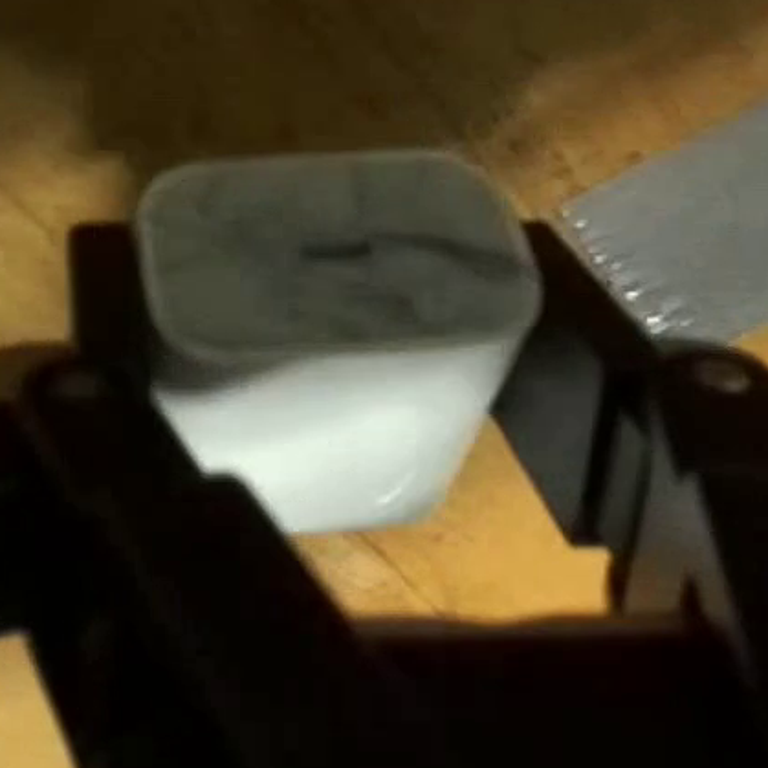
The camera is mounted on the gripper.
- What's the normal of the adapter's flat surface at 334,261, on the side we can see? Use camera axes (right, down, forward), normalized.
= x=0.15, y=-0.49, z=-0.86
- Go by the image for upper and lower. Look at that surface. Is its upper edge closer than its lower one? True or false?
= false
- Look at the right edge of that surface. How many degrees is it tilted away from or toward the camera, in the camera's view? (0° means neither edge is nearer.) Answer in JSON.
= {"direction": "away", "degrees": 8}
